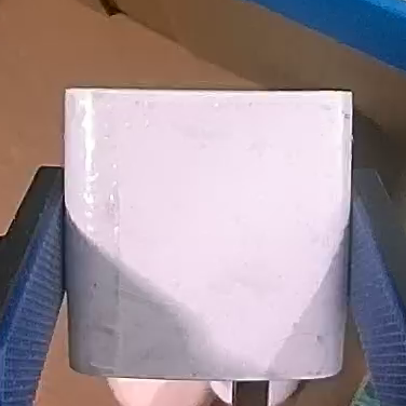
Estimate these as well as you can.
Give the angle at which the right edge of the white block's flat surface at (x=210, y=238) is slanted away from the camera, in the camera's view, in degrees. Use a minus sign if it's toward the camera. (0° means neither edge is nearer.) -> 1
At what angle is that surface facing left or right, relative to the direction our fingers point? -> 1° right.
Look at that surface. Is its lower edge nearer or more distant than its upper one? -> More distant.
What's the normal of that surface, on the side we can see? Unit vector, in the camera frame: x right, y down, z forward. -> (0.01, 0.13, -0.99)
